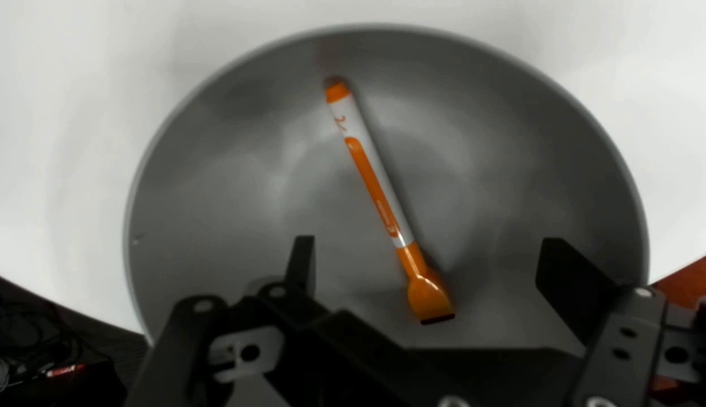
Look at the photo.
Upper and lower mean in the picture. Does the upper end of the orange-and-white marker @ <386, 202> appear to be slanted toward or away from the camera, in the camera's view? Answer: toward the camera
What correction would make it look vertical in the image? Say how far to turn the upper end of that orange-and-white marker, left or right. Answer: turn it right by 24°
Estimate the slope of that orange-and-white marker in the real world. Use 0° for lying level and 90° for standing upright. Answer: 0°
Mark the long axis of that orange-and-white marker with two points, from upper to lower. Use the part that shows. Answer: <333, 83> and <439, 322>
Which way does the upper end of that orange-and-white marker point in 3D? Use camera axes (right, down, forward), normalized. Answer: (-0.41, -0.86, -0.29)
